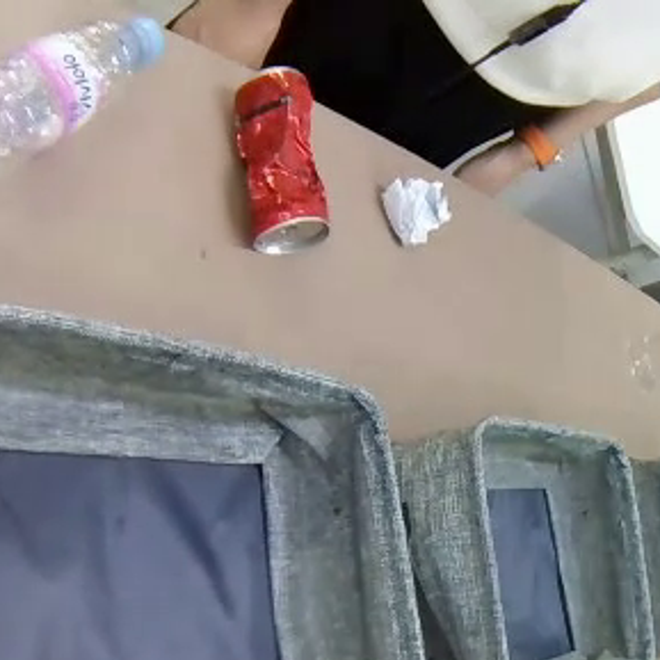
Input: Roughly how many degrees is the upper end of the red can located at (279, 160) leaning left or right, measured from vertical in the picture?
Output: 8° left
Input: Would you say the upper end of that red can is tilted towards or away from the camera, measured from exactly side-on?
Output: away from the camera
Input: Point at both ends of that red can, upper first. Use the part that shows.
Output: (268, 69) and (293, 250)
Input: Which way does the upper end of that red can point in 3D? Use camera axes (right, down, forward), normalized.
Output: x=-0.19, y=-0.96, z=0.21
